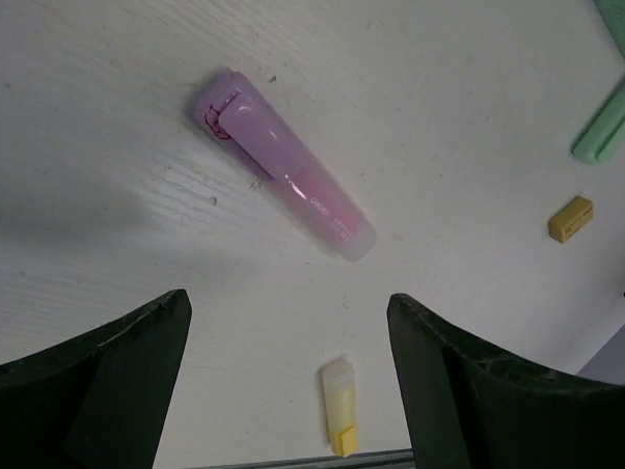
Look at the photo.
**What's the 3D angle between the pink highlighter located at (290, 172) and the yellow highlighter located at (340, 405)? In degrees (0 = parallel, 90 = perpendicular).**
34 degrees

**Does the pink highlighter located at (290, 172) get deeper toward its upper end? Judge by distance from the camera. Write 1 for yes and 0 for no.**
0

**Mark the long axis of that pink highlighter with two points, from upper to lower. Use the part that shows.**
(209, 84) and (366, 252)

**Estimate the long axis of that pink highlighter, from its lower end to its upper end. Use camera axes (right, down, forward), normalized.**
(-0.50, -0.46, -0.74)

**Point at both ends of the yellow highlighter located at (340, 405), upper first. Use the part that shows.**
(335, 358) and (346, 456)

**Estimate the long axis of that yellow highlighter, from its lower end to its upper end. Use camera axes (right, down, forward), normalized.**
(-0.11, -0.84, -0.53)

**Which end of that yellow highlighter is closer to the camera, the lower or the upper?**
the upper end

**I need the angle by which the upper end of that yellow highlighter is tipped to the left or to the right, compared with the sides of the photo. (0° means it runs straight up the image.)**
6 degrees to the left

